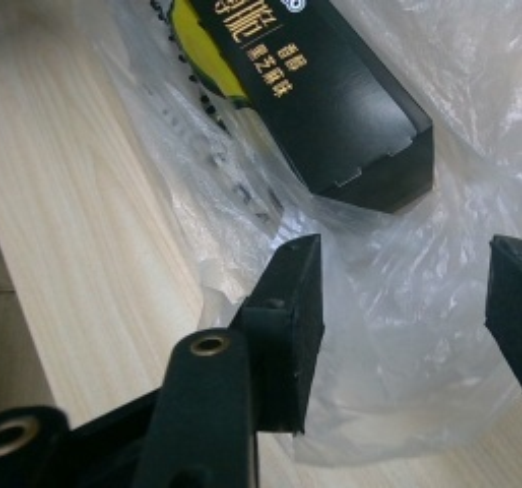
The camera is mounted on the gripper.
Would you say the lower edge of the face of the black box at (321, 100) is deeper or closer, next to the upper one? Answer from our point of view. closer
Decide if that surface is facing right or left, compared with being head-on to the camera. left
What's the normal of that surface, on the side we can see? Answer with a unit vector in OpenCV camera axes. x=-0.36, y=-0.34, z=-0.87
